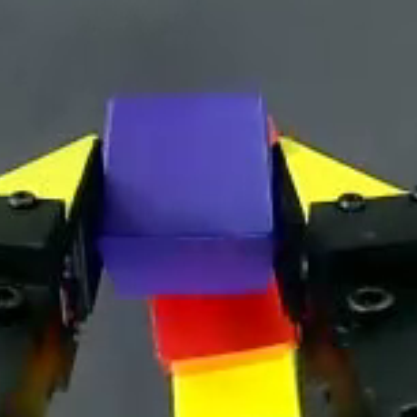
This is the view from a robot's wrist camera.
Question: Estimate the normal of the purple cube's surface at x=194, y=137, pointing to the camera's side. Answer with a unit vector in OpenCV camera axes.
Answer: x=-0.03, y=-0.51, z=-0.86

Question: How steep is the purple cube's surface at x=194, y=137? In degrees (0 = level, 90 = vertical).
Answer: 6 deg

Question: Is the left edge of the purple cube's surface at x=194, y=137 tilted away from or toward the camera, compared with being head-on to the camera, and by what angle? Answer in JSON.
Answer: {"direction": "away", "degrees": 4}

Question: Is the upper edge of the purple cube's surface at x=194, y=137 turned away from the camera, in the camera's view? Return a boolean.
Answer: True

